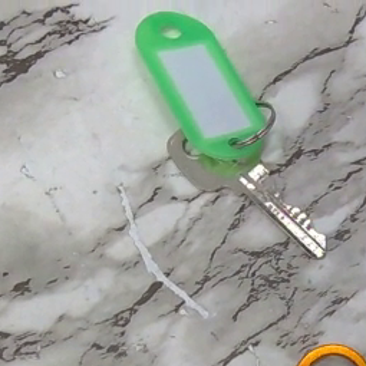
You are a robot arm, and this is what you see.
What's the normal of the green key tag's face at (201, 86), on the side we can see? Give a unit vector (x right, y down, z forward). x=-0.03, y=-0.55, z=-0.84
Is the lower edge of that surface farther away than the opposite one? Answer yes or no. no
